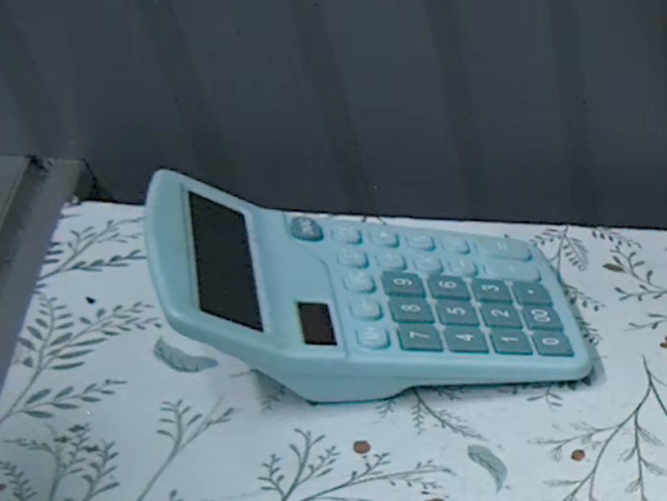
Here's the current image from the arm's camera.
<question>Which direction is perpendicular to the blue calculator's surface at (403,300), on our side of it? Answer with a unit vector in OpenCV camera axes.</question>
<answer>(0.00, -0.88, -0.47)</answer>
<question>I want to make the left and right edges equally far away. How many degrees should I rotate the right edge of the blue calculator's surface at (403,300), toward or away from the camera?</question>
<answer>Turn it 2° toward the camera.</answer>
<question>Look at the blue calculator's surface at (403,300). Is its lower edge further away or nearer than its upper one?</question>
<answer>Nearer.</answer>
